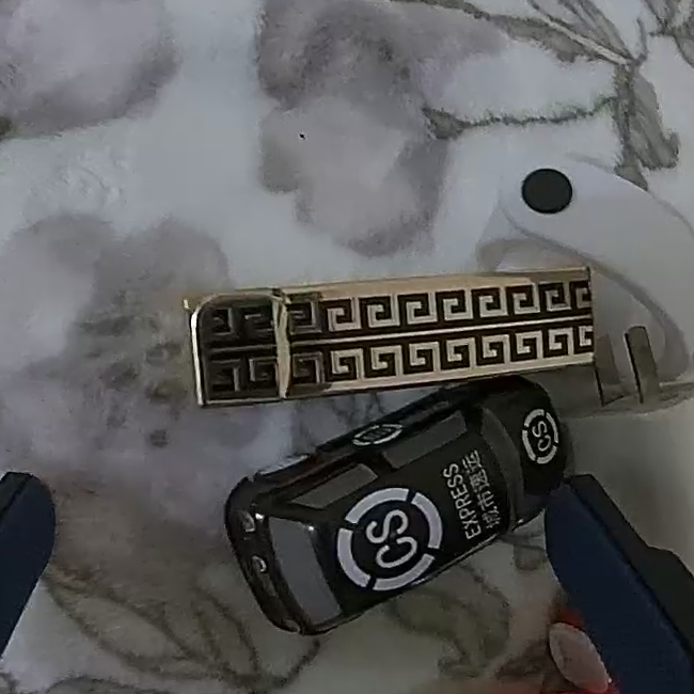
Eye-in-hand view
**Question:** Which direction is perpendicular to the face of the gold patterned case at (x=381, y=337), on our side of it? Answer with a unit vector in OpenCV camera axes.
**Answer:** (0.21, 0.05, -0.98)

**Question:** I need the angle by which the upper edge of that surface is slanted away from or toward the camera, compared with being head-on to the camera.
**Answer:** 2° toward.

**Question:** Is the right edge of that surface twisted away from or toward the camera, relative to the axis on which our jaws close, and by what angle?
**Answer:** 7° away.

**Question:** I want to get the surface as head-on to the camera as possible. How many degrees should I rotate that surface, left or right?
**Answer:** Turn it 15° left.

